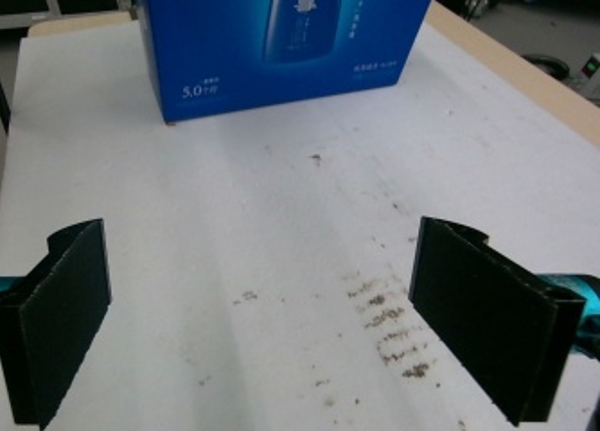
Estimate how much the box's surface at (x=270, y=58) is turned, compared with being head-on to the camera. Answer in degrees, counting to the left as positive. -24
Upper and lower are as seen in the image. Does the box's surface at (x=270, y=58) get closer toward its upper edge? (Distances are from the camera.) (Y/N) Y
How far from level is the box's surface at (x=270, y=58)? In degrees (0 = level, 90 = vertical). 89°
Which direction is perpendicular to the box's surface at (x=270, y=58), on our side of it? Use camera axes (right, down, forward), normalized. x=0.39, y=0.75, z=-0.54
